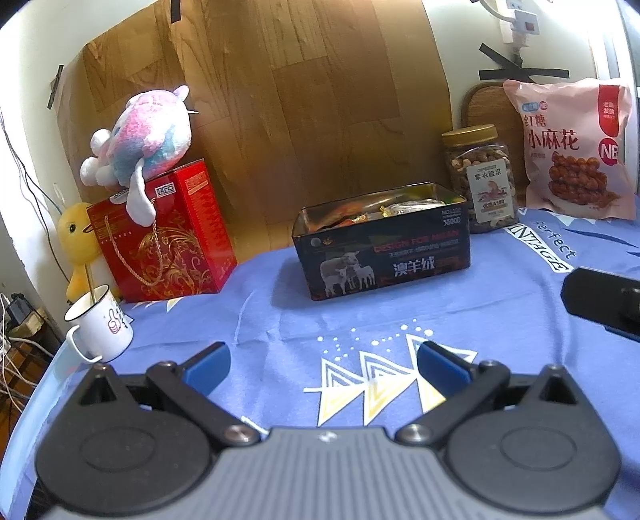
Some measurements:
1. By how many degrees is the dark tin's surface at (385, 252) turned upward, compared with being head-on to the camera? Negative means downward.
-23
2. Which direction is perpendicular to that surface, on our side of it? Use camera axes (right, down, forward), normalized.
[-0.02, 0.42, -0.91]
